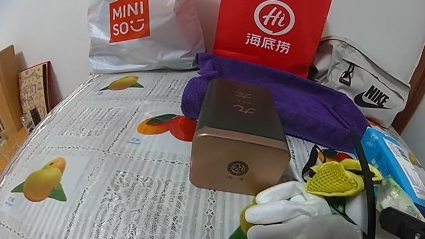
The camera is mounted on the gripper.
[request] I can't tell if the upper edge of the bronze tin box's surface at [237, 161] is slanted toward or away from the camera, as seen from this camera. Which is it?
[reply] Toward
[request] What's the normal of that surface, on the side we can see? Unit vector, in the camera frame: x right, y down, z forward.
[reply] [-0.07, 0.48, -0.88]
